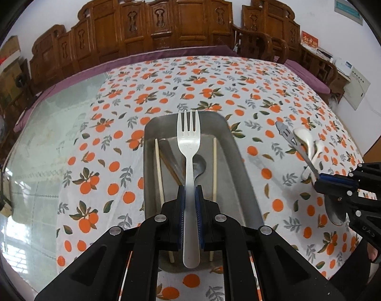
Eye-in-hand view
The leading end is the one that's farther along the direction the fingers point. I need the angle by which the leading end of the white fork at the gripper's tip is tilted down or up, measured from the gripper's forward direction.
up by 46°

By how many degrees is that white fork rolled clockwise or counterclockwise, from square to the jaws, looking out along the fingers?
counterclockwise by 2°

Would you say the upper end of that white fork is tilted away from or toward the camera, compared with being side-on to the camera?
away

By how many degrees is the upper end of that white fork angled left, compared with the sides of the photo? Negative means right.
1

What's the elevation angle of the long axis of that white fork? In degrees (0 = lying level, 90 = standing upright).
5°

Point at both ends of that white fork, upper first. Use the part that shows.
188,110 and 191,268

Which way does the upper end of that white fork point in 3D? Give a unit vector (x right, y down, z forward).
(-0.02, -0.87, 0.50)

